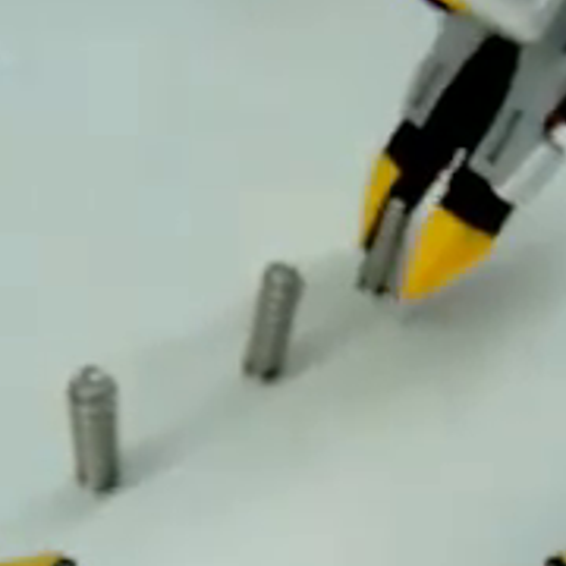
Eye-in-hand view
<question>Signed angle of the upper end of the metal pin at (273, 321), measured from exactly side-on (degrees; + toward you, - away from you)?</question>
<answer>40</answer>
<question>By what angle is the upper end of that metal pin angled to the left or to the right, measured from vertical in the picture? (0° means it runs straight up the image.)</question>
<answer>To the right by 13 degrees.</answer>
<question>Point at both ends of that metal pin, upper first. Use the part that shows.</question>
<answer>(286, 264) and (260, 379)</answer>
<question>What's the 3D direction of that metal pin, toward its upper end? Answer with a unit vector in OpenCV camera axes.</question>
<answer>(0.18, -0.78, -0.59)</answer>
